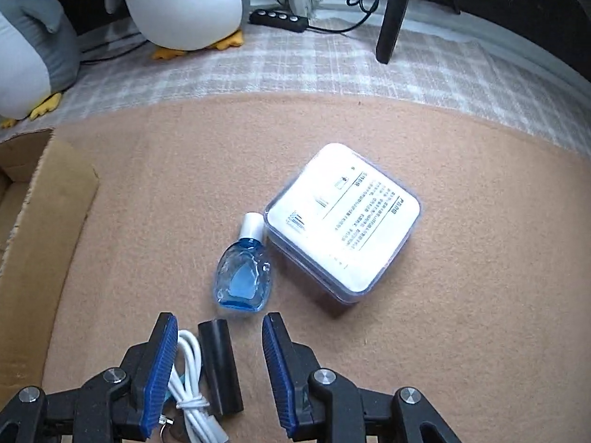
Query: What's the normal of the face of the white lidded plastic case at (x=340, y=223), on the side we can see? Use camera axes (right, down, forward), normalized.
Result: x=-0.03, y=-0.41, z=-0.91
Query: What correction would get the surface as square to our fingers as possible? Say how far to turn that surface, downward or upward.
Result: Turn it downward by 35 degrees
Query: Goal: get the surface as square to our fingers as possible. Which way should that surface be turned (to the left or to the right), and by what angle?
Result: Turn it to the right by 19 degrees
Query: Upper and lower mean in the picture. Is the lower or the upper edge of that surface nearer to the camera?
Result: The lower edge
